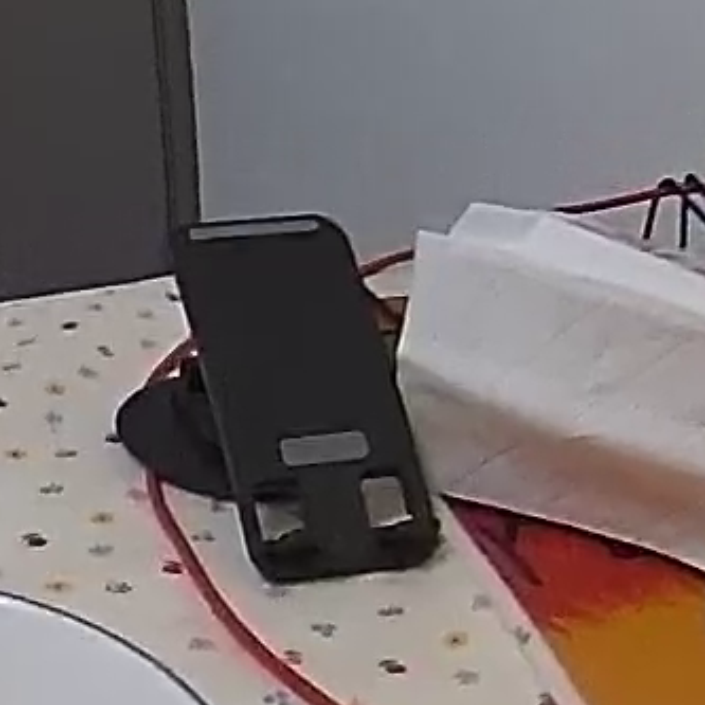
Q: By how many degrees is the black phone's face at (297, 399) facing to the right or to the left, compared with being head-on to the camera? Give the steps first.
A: Normal (right, down, forward): [0.32, -0.47, -0.82]
Result: Right by 19 deg
